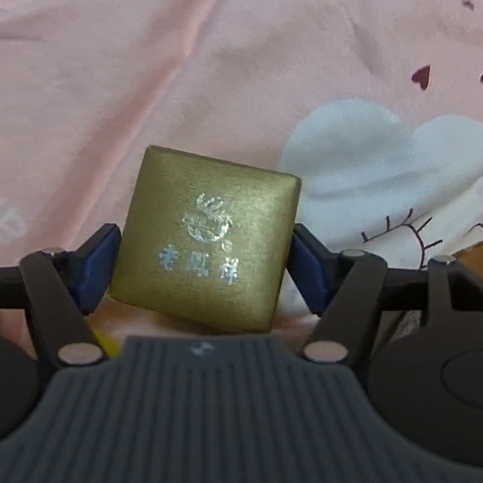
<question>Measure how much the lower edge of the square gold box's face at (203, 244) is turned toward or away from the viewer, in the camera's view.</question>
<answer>toward the viewer by 3°</answer>
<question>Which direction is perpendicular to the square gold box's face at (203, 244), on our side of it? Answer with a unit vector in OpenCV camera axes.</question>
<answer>(-0.01, -0.06, -1.00)</answer>
